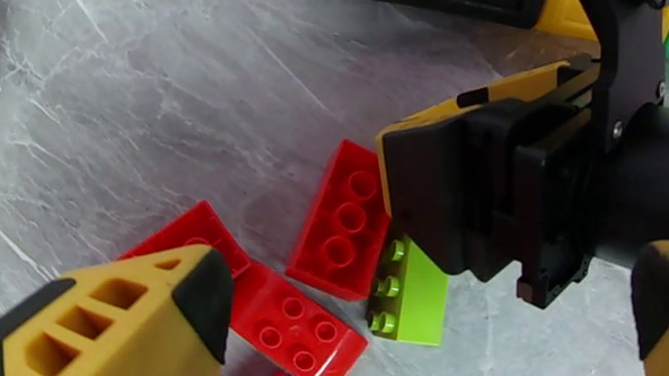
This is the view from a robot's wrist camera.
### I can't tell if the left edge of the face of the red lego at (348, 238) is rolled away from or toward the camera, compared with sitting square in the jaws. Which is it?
toward

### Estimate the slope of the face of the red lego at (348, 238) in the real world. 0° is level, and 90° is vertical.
1 degree

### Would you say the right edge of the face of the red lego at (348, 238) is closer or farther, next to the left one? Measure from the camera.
farther

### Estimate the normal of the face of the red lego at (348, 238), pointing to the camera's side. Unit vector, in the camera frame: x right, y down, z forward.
[0.23, -0.22, -0.95]

